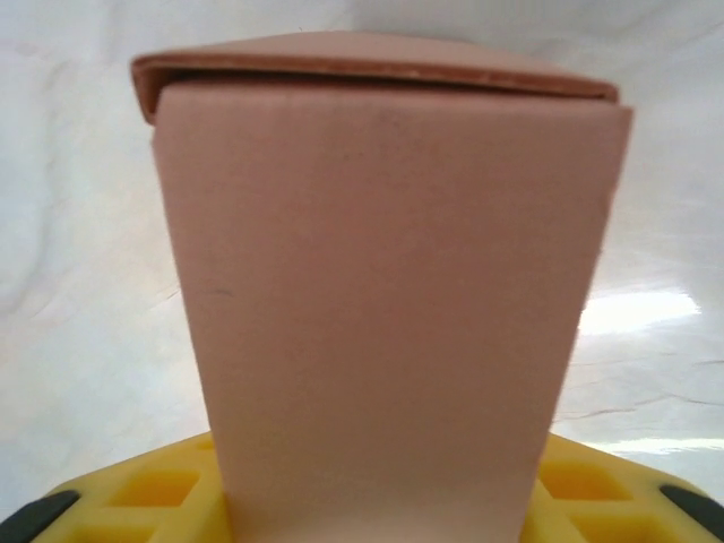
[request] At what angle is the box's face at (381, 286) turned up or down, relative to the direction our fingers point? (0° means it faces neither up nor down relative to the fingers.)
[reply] Up by 4°
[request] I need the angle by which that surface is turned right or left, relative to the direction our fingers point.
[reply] Left by 3°
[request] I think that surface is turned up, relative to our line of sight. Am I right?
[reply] Nope
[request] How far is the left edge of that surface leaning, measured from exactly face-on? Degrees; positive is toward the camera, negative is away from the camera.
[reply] -1
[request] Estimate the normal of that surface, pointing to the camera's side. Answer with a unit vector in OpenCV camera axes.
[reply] (-0.05, 0.37, -0.93)
